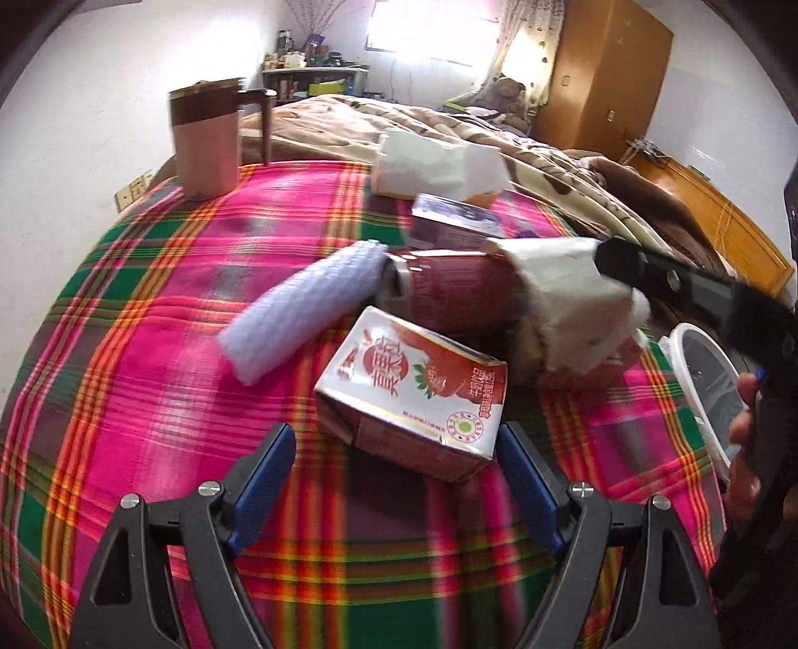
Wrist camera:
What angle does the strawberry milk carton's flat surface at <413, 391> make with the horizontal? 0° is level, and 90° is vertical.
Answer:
2 degrees
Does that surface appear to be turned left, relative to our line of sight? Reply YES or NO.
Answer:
NO
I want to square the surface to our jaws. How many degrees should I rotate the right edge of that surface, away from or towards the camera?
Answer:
Turn it 11 degrees towards the camera
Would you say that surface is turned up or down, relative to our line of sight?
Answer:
Up
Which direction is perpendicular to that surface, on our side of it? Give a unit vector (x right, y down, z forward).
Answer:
x=0.21, y=-0.65, z=-0.73
